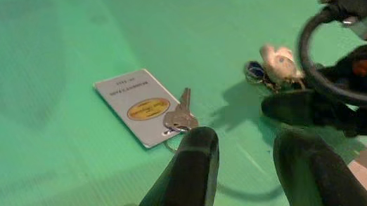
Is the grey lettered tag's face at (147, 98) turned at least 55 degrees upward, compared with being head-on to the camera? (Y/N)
N
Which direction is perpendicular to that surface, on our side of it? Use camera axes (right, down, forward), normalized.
(0.12, -0.72, -0.69)
